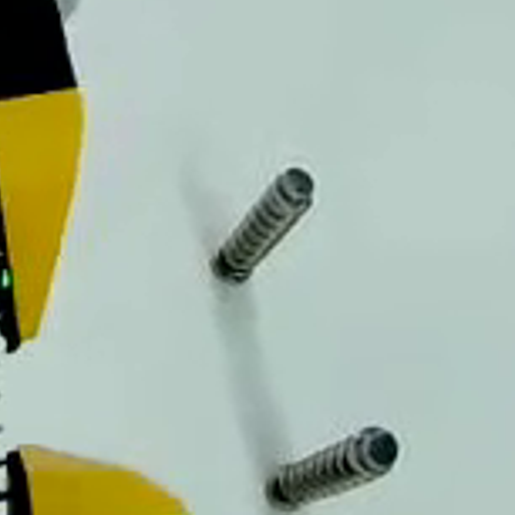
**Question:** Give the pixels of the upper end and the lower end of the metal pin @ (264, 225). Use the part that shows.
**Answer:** (307, 172) and (220, 277)

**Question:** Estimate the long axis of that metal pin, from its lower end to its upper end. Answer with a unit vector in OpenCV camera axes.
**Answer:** (0.41, -0.45, -0.79)

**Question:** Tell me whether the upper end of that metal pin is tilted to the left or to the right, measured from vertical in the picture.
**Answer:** To the right

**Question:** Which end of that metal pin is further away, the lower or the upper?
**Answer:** The lower end

